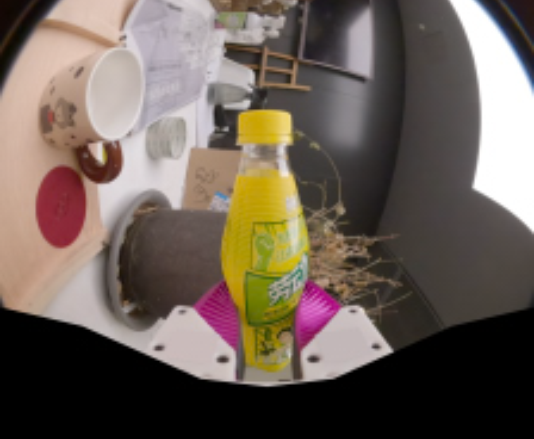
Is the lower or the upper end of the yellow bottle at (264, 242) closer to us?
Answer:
upper
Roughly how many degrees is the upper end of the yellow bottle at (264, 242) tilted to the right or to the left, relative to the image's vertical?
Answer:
0 deg
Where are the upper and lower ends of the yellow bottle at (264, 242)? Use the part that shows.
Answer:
(266, 110) and (263, 371)
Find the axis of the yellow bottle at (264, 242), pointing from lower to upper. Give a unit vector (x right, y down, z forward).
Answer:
x=0.01, y=-0.98, z=-0.21
